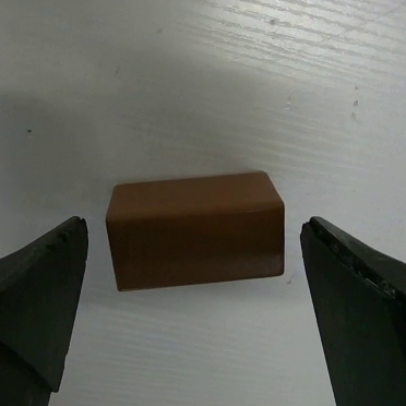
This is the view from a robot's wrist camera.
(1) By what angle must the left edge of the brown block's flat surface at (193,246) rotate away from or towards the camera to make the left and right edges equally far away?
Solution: turn it 3 deg away from the camera
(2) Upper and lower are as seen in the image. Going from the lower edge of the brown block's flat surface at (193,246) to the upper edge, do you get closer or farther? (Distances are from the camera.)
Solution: closer
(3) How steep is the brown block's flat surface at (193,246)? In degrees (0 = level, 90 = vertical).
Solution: 1 deg
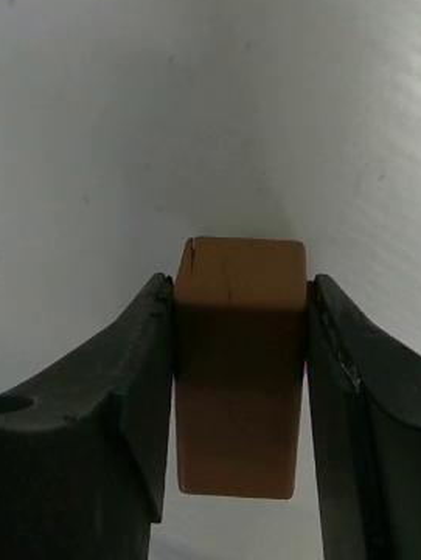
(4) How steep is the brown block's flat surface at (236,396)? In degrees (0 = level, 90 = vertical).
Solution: 12 deg
